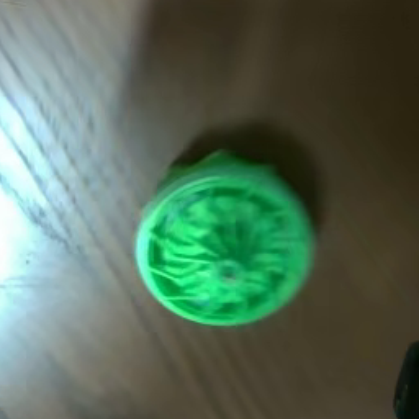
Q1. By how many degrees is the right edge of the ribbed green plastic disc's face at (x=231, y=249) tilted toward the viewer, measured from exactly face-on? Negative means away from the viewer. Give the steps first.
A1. Normal (right, down, forward): (0.06, 0.39, -0.92)
Result: -6

